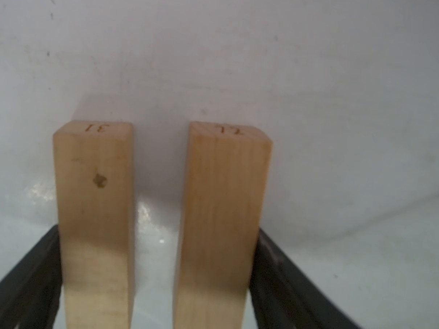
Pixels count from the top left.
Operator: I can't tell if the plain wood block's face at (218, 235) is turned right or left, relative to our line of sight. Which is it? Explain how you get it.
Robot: Normal (right, down, forward): x=0.17, y=0.43, z=-0.89
Result: right
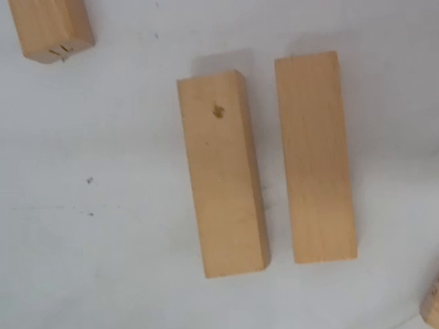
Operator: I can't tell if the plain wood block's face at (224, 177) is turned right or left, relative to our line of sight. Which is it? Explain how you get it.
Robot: Normal (right, down, forward): x=-0.29, y=-0.01, z=-0.96
Result: left
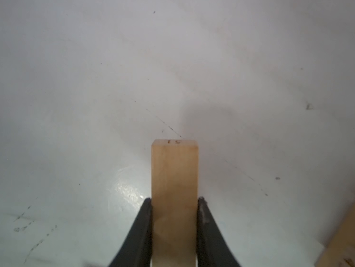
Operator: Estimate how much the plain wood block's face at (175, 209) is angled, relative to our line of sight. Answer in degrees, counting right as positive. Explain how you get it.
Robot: Normal (right, down, forward): x=0.04, y=0.06, z=-1.00
Result: 1
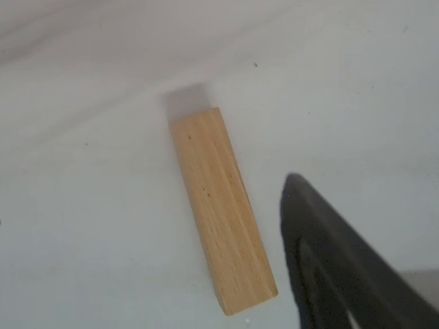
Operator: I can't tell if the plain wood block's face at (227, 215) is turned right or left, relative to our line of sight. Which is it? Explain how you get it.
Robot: Normal (right, down, forward): x=0.22, y=0.10, z=-0.97
Result: right
